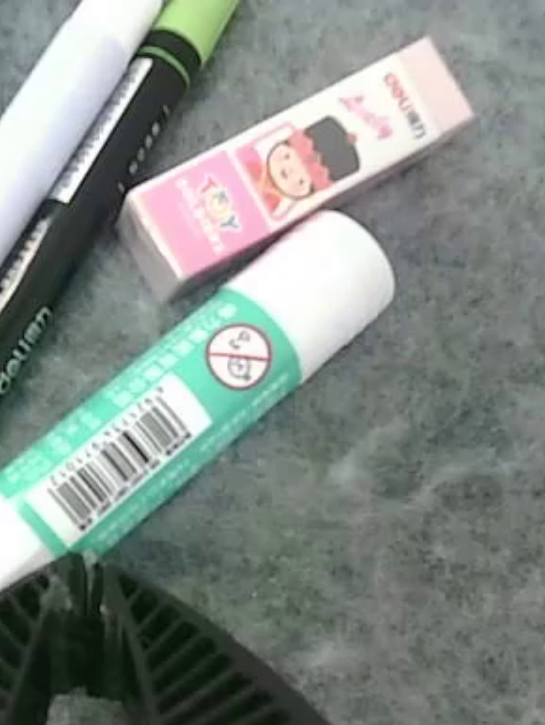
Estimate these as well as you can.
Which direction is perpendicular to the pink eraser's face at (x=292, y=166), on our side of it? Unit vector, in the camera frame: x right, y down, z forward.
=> (0.34, -0.15, -0.93)
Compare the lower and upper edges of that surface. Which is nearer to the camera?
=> The lower edge.
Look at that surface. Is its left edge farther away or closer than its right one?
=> Closer.
